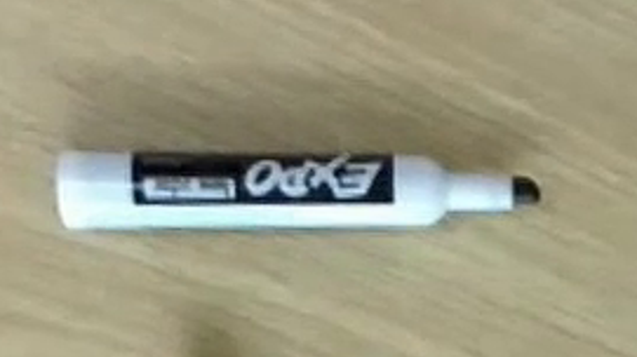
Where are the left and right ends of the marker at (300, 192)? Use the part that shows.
(54, 190) and (537, 193)
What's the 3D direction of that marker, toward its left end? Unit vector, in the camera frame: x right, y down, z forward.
(-1.00, 0.01, 0.03)
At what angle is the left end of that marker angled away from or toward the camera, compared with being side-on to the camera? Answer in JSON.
{"direction": "away", "degrees": 2}
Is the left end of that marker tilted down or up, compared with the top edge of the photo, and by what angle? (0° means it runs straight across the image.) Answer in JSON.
{"direction": "none", "degrees": 0}
